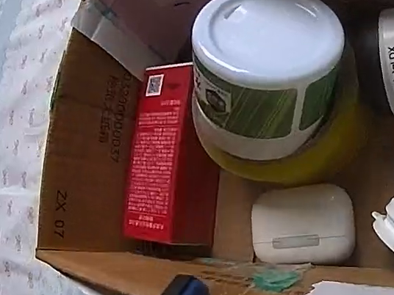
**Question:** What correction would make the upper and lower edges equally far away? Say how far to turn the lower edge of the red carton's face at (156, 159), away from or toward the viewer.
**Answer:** turn it away from the viewer by 13 deg

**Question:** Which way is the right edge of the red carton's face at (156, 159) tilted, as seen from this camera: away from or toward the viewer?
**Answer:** toward the viewer

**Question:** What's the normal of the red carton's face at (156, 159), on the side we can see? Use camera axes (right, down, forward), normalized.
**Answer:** (-0.59, -0.19, -0.78)

